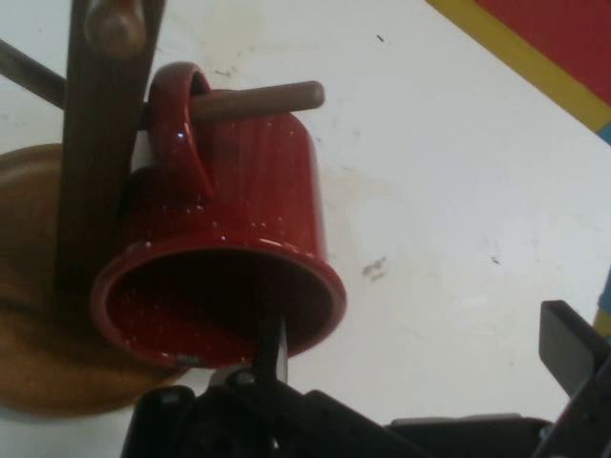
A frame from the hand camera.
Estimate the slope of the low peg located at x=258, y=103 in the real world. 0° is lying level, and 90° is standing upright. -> 36 degrees
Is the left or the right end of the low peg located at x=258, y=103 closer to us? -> Right
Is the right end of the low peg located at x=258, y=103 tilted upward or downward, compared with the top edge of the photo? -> Up
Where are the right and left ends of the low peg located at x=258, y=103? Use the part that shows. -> x=325, y=93 and x=190, y=112
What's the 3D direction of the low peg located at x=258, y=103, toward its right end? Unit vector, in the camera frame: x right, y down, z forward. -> [0.97, -0.09, -0.21]
